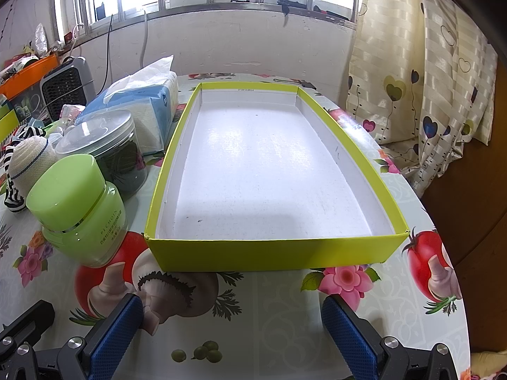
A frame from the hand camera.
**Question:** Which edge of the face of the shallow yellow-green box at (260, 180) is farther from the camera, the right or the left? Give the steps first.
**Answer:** Normal (right, down, forward): [0.07, -0.73, -0.67]
Result: The right edge.

